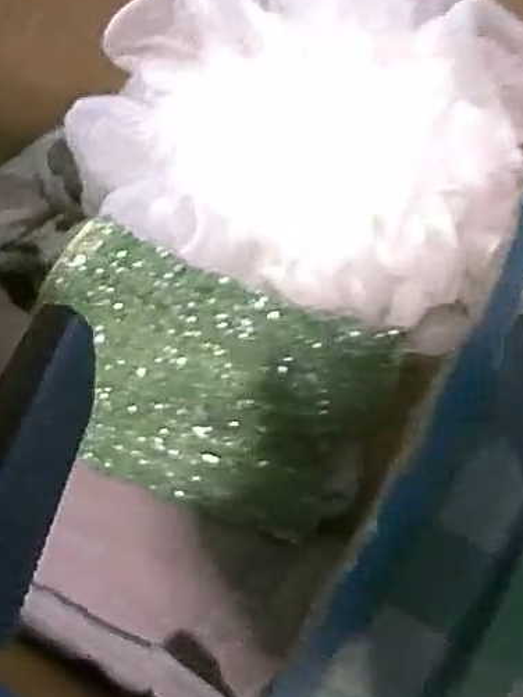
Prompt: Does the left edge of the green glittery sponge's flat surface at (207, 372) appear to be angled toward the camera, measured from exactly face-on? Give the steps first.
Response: Normal (right, down, forward): [0.19, 0.41, -0.89]
Result: Yes.

